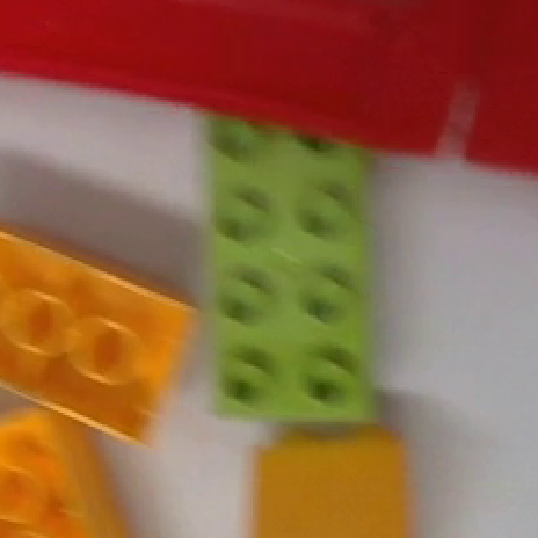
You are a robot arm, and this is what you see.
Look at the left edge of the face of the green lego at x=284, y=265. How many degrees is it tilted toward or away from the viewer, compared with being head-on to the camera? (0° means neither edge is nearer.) away from the viewer by 7°
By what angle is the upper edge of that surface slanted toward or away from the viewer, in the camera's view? toward the viewer by 1°
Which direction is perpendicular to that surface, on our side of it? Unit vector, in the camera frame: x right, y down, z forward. (-0.14, 0.01, -0.99)
